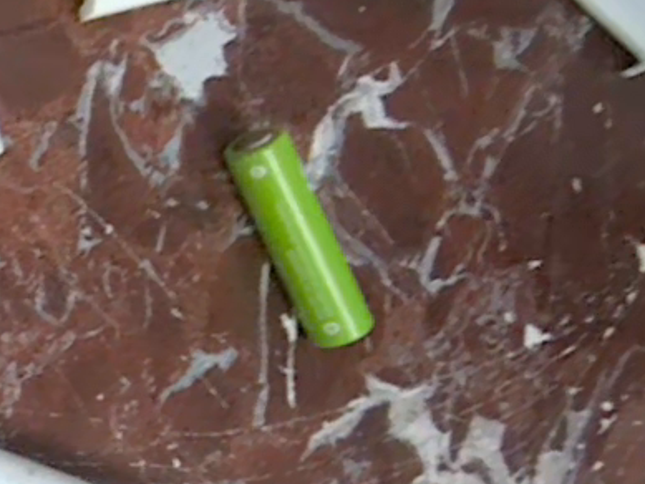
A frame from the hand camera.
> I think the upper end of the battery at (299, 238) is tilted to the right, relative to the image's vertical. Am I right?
No
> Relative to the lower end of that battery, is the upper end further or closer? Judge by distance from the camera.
Closer
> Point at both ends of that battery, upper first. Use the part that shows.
(250, 135) and (348, 344)
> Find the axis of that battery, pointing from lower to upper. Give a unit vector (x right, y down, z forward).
[-0.36, -0.83, -0.42]
